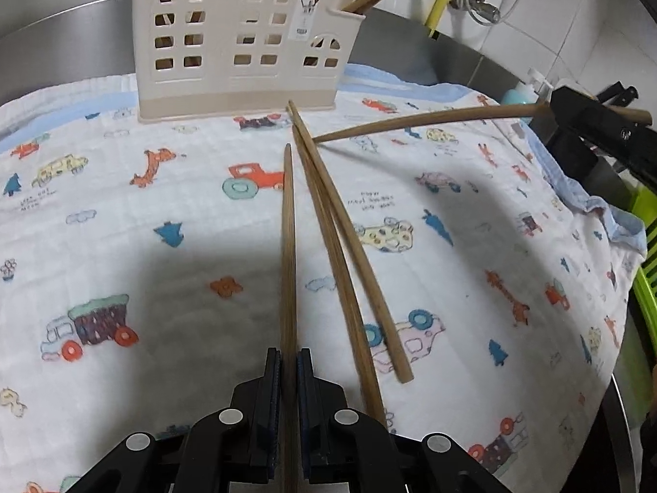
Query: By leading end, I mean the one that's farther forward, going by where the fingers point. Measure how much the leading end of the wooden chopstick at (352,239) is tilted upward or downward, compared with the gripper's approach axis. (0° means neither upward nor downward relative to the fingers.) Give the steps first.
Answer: Ends: upper (286,101); lower (405,382)
Axis, lower to upper (right, down, forward): [-0.30, -0.81, 0.51]
Fingers: [-0.14, -0.15, 0.98]
Result: Up by 47 degrees
